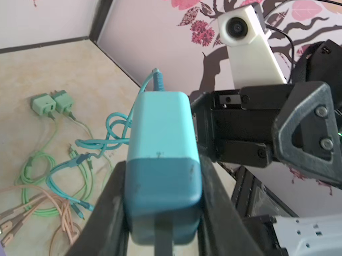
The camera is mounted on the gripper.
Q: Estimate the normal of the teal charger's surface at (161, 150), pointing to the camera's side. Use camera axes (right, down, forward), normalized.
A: [0.06, -0.60, -0.79]
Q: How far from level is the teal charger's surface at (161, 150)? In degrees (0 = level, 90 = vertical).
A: 26°
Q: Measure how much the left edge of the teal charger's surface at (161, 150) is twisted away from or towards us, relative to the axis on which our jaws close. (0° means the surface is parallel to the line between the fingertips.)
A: 1° towards us
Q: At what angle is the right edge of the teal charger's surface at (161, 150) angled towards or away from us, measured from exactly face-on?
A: 2° away from us
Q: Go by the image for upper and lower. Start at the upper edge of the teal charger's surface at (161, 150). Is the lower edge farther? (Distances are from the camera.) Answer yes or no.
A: No
